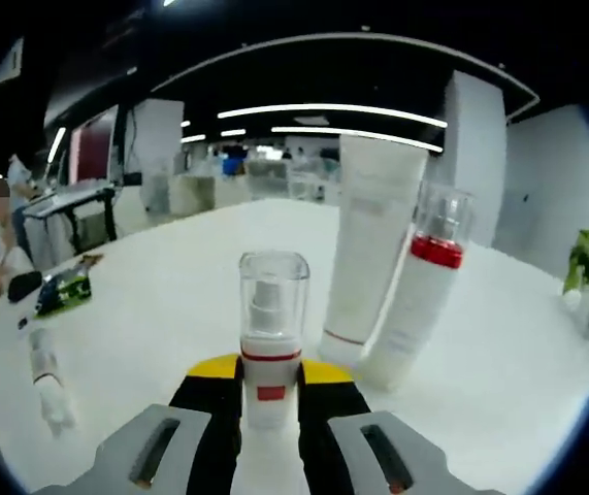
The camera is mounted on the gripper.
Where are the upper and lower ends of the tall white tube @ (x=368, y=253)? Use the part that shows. (x=383, y=140) and (x=336, y=362)
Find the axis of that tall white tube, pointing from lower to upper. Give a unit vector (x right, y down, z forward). [0.09, -0.94, -0.33]
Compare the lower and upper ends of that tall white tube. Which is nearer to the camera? the upper end
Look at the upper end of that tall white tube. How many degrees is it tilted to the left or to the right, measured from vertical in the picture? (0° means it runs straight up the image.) to the right by 12 deg
